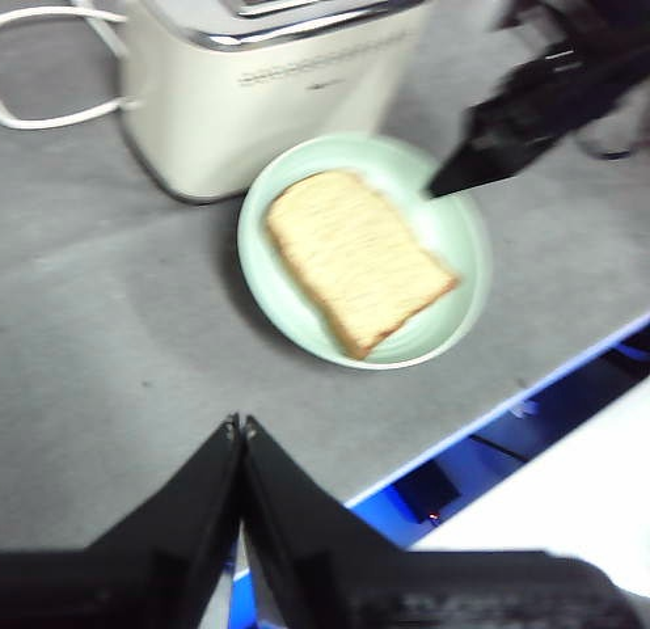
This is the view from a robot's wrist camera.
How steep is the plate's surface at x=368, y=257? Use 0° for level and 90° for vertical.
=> 5 degrees
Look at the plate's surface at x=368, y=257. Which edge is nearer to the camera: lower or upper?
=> lower
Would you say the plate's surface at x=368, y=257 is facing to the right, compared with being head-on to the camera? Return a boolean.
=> true
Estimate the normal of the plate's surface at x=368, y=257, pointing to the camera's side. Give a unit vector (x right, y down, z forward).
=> (0.23, -0.45, -0.86)
